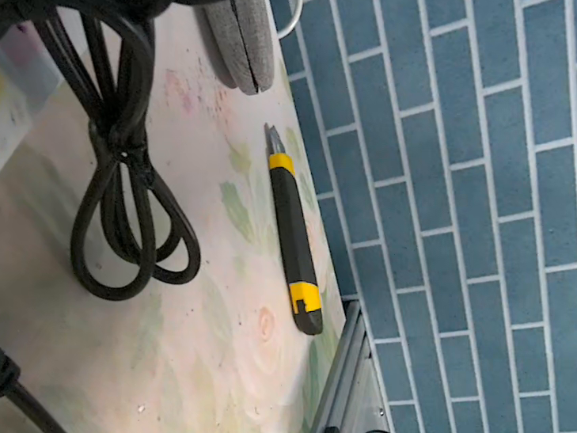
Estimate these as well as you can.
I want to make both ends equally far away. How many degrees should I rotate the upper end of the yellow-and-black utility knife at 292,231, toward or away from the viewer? turn it 4 degrees toward the viewer
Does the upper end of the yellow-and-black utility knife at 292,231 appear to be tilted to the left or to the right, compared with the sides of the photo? left
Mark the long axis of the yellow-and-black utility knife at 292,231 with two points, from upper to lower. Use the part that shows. 272,123 and 310,335
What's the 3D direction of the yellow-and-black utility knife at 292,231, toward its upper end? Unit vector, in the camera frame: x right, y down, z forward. [-0.19, -0.98, 0.10]
